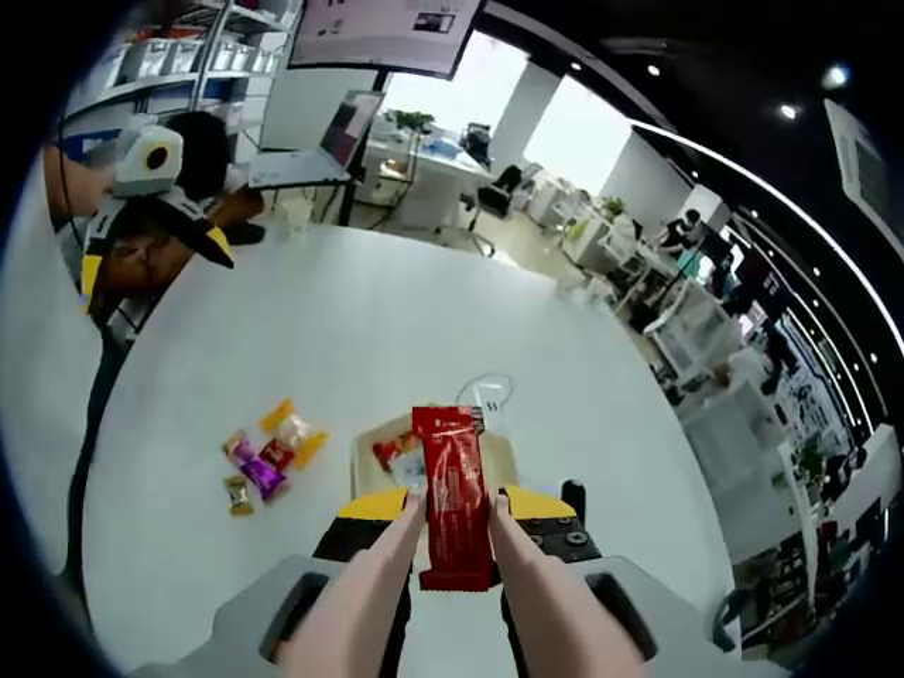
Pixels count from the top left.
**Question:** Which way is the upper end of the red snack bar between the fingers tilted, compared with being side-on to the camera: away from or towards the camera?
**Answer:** away from the camera

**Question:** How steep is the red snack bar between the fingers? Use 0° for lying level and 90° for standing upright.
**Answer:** 0 degrees

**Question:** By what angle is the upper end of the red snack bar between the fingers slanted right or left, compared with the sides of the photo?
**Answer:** left by 6 degrees

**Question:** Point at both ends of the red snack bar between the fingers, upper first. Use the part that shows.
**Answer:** (445, 405) and (465, 591)

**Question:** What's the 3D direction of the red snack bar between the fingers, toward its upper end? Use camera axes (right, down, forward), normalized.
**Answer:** x=-0.09, y=-0.71, z=0.70

